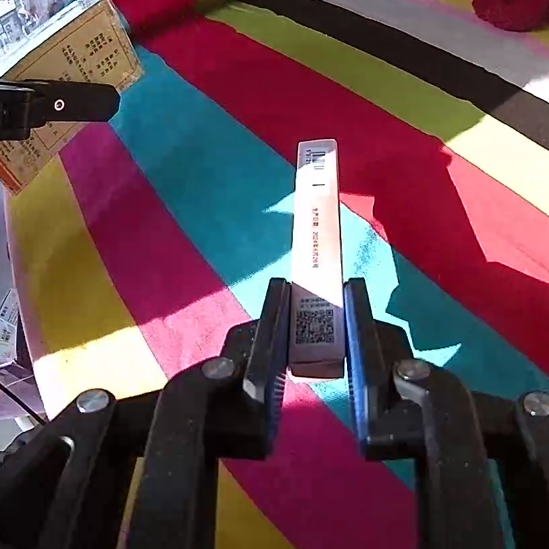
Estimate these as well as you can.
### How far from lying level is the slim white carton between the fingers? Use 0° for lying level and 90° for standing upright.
0°

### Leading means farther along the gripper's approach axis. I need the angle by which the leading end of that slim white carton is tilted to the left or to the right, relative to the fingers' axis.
right by 1°

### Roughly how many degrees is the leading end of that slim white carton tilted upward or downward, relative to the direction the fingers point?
up by 33°

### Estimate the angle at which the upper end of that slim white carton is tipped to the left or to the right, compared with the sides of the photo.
right by 1°

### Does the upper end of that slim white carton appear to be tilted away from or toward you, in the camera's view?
away

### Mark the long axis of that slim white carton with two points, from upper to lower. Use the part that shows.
[318, 138] and [315, 379]

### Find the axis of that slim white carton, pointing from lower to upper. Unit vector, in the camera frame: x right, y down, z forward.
x=0.07, y=-0.87, z=0.49

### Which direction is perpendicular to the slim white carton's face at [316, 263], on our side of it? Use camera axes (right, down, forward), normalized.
x=-0.18, y=-0.50, z=-0.85

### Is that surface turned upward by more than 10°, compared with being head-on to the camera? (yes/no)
yes

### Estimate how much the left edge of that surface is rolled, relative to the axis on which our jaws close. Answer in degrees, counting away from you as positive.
6

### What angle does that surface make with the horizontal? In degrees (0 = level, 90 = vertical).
1°

